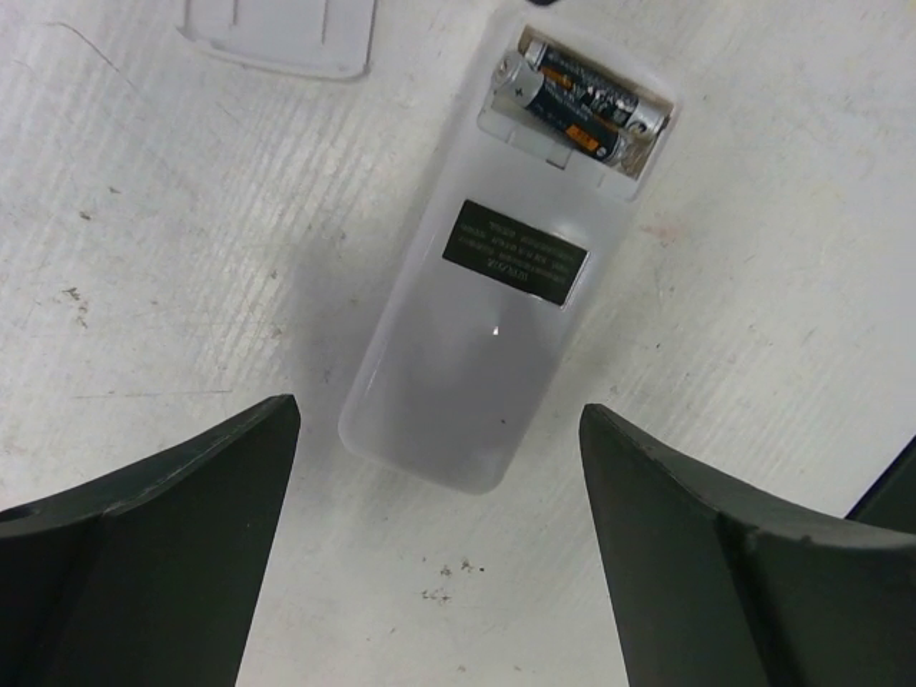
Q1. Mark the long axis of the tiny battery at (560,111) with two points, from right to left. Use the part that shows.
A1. (620,156) and (498,65)

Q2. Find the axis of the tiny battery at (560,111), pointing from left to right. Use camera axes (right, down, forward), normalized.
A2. x=0.84, y=0.48, z=0.26

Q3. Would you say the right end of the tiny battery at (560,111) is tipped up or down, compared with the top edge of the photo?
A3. down

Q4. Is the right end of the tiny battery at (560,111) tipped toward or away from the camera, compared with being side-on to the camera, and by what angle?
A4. 12 degrees away

